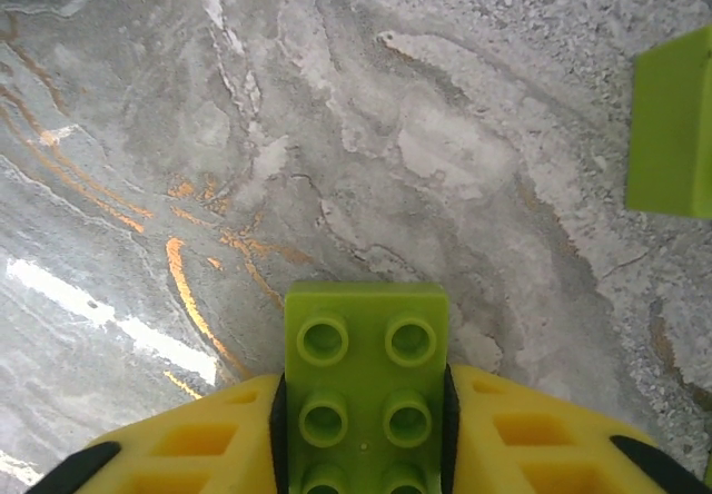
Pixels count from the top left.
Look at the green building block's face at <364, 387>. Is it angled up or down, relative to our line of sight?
Down.
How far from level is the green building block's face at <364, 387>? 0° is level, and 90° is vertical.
2 deg.
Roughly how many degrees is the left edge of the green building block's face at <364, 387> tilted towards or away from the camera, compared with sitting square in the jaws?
0 deg.
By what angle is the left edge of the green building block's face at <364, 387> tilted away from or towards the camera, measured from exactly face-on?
Towards by 1 deg.
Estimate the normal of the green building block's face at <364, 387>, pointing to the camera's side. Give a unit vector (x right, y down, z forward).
x=-0.01, y=0.13, z=-0.99
